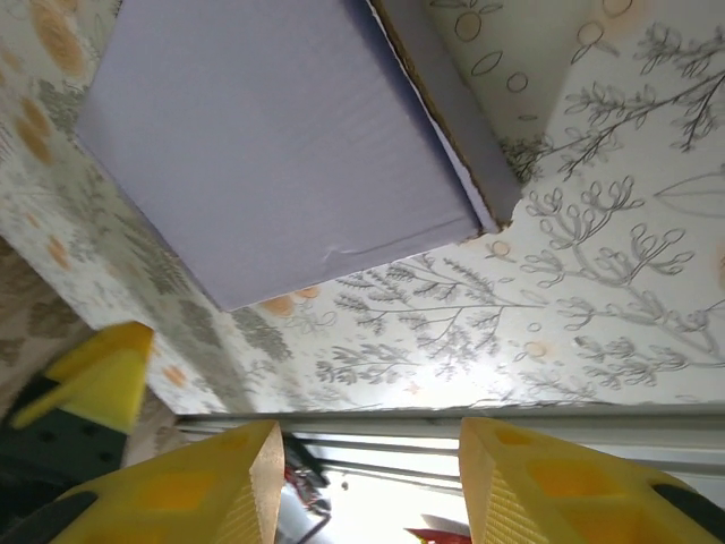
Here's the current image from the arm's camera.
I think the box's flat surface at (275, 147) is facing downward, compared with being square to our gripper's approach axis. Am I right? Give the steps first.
Normal (right, down, forward): (-0.51, 0.59, -0.63)
Fingers: (0.00, -0.42, 0.91)
Result: Yes

